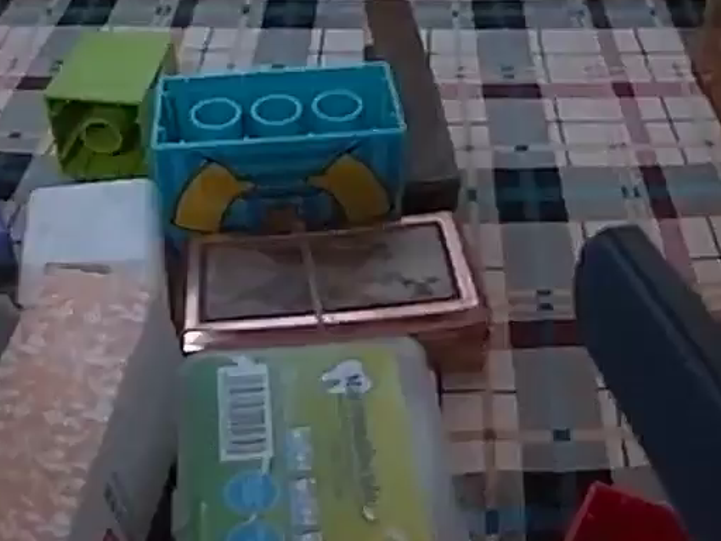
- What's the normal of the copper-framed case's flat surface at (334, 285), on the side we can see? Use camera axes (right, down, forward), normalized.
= x=0.00, y=-0.70, z=-0.71
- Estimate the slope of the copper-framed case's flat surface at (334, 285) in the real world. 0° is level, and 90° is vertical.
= 2°
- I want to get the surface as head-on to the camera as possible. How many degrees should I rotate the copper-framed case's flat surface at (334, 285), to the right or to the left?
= turn it right by 1°
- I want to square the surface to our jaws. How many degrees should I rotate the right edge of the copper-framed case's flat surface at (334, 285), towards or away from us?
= turn it away from us by 6°
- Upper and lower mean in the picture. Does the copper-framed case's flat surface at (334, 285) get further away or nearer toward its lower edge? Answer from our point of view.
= nearer
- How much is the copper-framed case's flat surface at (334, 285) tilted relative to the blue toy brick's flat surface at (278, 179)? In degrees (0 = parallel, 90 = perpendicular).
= 88°
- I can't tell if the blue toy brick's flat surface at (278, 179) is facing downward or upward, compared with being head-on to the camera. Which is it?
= down
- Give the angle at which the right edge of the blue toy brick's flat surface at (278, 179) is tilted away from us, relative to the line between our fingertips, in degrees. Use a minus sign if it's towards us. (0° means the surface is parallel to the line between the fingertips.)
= -1
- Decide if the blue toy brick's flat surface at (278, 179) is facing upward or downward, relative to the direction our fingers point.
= down
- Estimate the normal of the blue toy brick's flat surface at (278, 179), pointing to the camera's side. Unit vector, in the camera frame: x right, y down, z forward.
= x=0.13, y=0.68, z=-0.72
